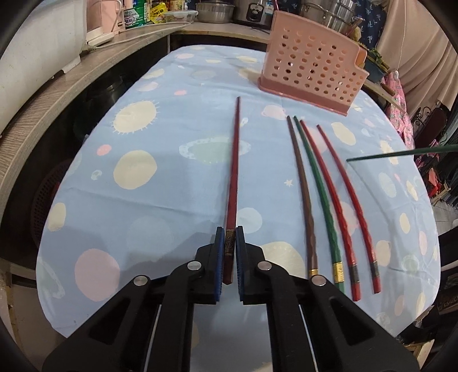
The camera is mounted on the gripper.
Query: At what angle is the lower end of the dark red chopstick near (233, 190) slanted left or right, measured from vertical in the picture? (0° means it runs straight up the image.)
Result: 3° left
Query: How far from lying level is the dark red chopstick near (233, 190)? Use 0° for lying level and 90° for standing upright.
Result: 2°
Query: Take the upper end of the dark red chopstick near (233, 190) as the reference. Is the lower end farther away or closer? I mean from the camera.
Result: Closer
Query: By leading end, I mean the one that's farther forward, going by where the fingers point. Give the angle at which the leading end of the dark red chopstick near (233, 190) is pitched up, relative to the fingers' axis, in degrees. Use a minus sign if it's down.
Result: 41
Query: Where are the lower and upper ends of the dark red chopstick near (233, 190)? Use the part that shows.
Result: (227, 284) and (238, 96)
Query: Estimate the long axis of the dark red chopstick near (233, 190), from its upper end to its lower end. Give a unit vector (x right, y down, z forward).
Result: (-0.06, 0.83, -0.55)
